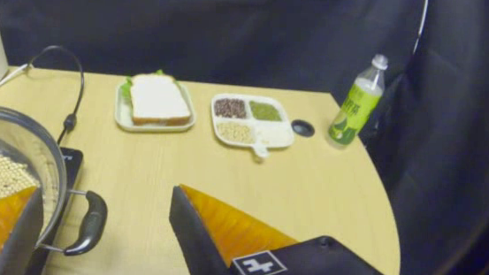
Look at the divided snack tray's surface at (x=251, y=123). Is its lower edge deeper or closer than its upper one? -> Closer.
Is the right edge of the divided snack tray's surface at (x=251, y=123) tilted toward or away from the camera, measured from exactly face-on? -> Away from the camera.
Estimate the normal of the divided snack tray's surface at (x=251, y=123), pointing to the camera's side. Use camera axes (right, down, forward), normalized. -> x=0.27, y=-0.68, z=-0.68
